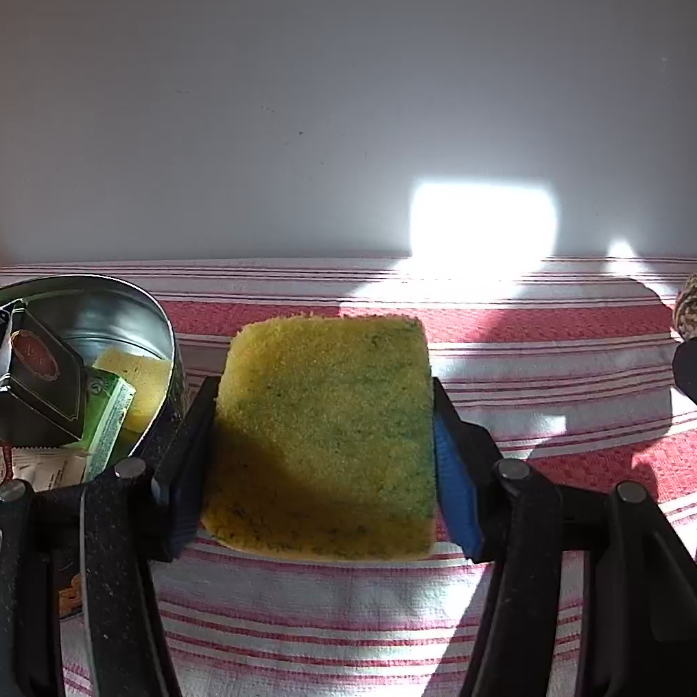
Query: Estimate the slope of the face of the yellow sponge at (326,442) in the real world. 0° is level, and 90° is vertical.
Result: 23 degrees
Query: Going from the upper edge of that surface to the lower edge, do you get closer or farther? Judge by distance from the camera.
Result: closer
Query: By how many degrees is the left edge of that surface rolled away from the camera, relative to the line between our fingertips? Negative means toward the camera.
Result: 3
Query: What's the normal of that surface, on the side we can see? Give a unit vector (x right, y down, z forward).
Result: [0.03, -0.49, -0.87]
